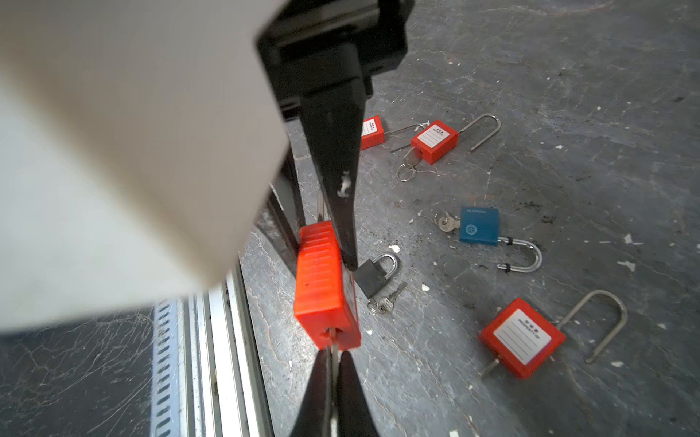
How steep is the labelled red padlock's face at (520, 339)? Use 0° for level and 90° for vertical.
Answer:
1°
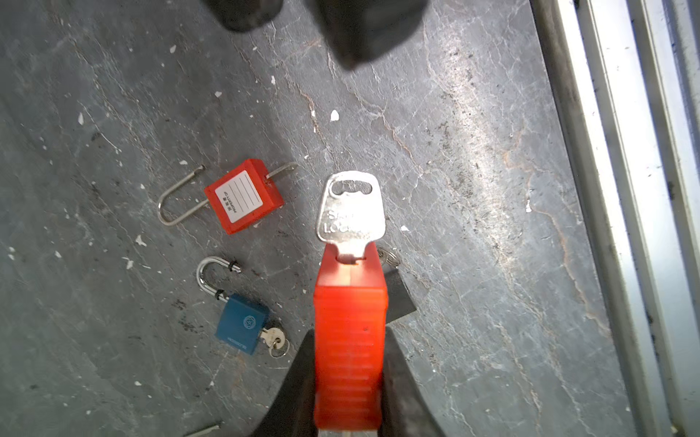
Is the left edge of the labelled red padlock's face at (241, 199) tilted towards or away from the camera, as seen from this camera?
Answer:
away
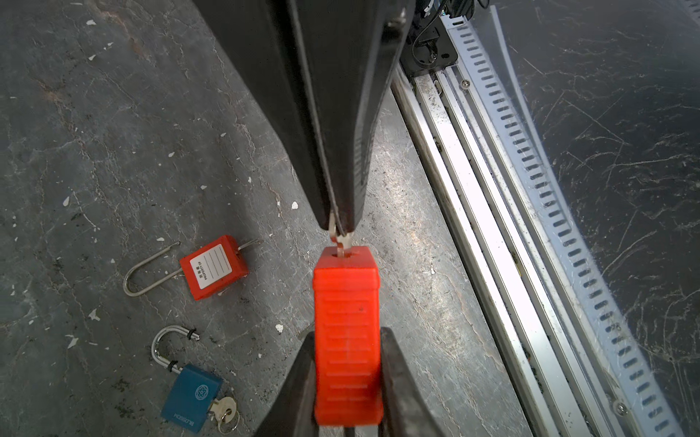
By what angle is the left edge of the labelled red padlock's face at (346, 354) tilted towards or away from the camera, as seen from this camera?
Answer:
towards by 1°
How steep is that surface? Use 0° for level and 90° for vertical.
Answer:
17°
